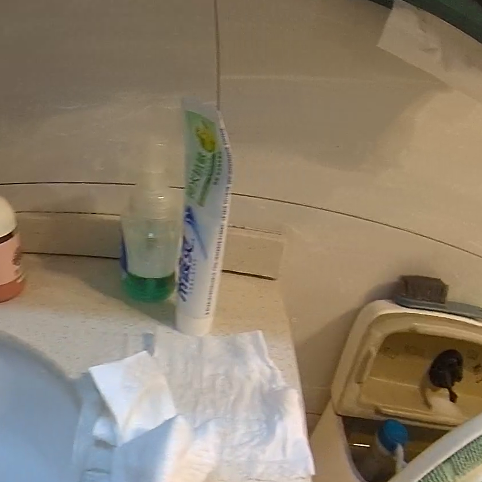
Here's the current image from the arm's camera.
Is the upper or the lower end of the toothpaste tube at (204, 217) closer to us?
Upper.
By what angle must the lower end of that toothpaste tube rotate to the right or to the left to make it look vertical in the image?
Turn it right by 4 deg.
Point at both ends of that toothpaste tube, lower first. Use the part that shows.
(191, 334) and (209, 100)
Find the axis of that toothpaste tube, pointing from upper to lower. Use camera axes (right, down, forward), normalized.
[-0.15, 0.93, 0.34]
